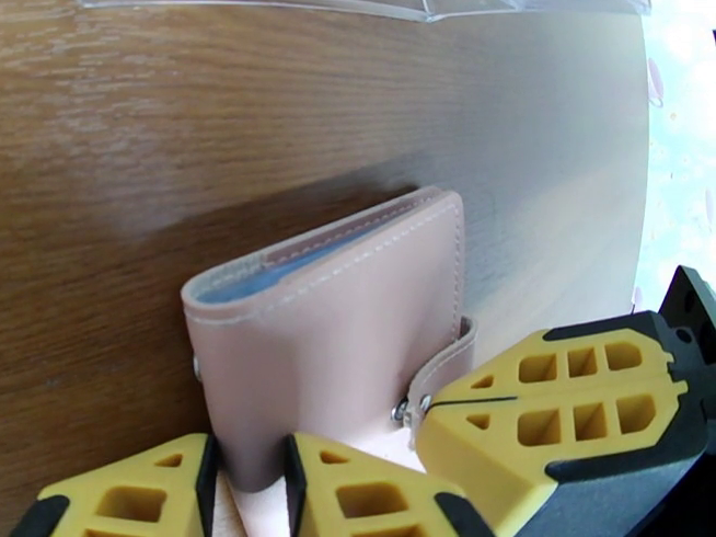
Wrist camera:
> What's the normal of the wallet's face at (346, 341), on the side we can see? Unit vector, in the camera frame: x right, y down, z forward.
[0.72, 0.22, -0.65]
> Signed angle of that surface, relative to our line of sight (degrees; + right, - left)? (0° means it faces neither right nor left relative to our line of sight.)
48
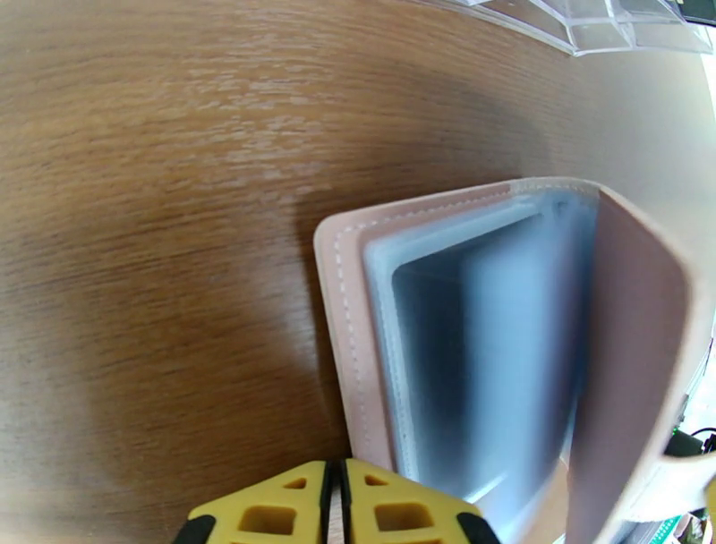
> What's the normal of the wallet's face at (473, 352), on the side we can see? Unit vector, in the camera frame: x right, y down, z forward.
[0.40, 0.17, -0.90]
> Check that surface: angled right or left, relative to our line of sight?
Right
